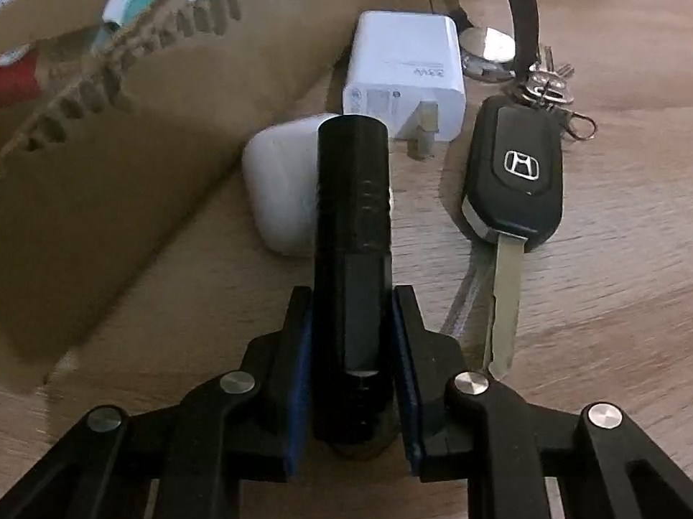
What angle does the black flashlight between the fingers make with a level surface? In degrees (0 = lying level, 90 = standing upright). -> 8 degrees.
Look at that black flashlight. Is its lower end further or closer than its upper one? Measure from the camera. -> Closer.
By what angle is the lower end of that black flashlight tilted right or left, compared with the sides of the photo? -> 0 degrees.
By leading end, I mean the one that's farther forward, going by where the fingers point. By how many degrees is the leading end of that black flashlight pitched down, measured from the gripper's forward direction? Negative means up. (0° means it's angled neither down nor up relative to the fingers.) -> -45
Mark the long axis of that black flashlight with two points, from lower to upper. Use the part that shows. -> column 352, row 450 and column 352, row 114
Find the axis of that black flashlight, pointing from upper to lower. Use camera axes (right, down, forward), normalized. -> x=-0.01, y=0.94, z=-0.35
